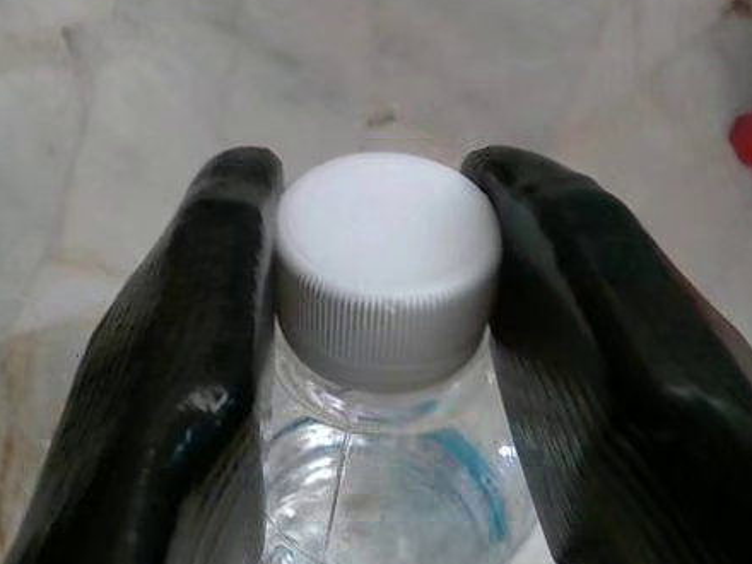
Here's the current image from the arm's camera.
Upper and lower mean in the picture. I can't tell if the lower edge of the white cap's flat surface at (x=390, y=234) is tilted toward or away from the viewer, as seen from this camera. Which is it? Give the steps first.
Normal (right, down, forward): [0.08, -0.71, -0.70]
Result: Toward.
